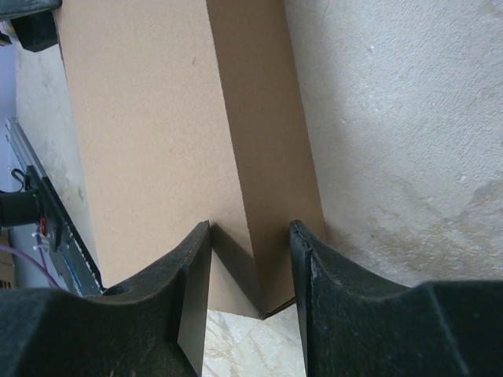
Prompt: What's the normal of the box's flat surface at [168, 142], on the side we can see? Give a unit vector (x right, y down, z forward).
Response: (-0.68, 0.13, -0.72)

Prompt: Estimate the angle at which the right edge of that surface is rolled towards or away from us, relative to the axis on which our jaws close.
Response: Towards by 42°

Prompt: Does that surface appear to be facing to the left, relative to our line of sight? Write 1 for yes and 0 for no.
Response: 1

